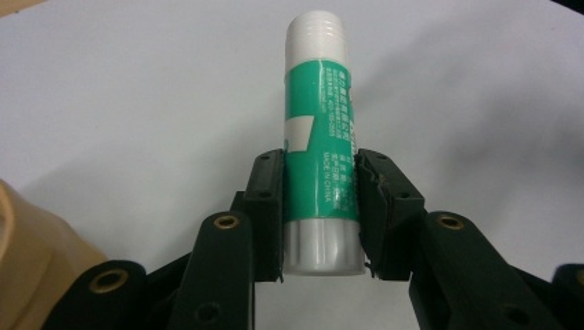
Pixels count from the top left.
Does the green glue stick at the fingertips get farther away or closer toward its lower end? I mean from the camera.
closer
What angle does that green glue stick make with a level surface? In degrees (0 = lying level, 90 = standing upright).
13 degrees
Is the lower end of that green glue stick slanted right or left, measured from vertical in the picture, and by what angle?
1 degree right
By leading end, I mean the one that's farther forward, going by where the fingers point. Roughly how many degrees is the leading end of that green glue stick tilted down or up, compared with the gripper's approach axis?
55 degrees up
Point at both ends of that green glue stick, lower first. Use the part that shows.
x=320, y=274 and x=318, y=11
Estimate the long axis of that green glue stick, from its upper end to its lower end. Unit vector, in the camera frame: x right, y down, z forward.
(-0.02, 0.95, -0.30)
